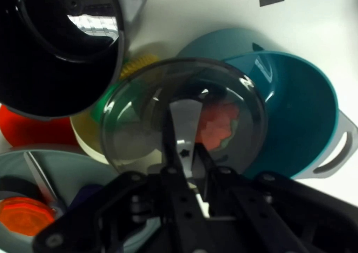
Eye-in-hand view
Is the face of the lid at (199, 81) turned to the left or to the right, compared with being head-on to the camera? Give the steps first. Normal (right, down, forward): [0.13, 0.42, -0.90]
Result: right
